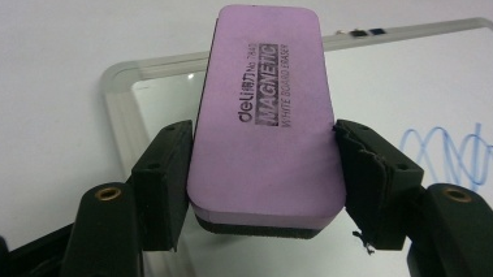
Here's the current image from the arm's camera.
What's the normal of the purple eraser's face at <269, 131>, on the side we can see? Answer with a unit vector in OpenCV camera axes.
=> [0.06, -0.46, -0.88]
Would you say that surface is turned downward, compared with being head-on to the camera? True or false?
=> False
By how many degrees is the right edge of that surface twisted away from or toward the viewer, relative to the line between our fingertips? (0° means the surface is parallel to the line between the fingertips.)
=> Away from the viewer by 2°
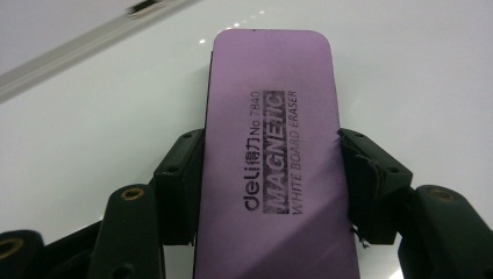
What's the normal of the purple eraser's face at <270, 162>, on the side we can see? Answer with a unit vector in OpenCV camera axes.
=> [0.02, -0.37, -0.93]
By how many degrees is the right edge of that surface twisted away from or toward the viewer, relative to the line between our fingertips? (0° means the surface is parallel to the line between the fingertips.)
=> Away from the viewer by 1°
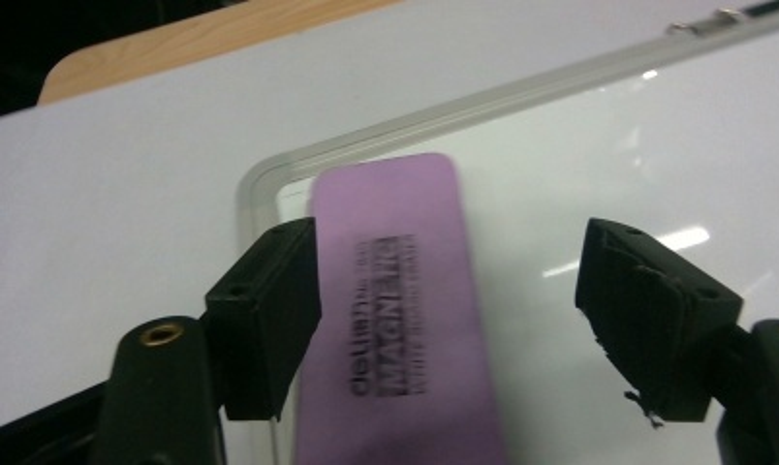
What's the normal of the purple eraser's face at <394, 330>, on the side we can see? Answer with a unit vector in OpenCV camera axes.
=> [-0.17, -0.49, -0.85]
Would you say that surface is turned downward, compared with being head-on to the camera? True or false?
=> False
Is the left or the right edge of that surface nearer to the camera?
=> The right edge
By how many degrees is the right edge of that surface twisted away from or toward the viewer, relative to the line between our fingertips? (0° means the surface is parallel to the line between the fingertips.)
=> Toward the viewer by 7°
